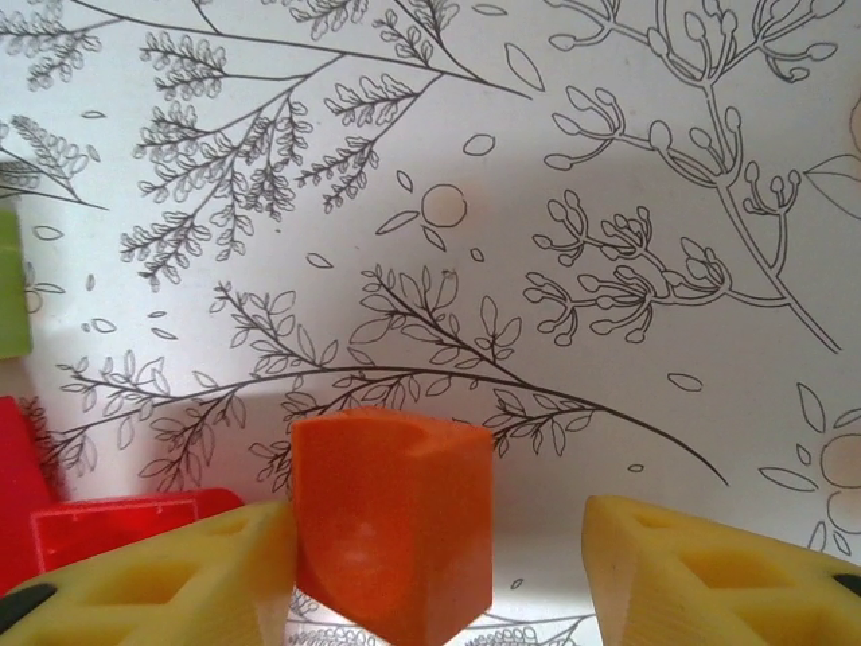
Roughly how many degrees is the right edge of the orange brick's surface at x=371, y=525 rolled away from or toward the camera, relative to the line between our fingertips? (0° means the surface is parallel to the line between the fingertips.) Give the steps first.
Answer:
Normal (right, down, forward): [-0.49, -0.02, -0.87]
Line between the fingertips: [1.00, -0.02, -0.01]
Result: toward the camera by 29°
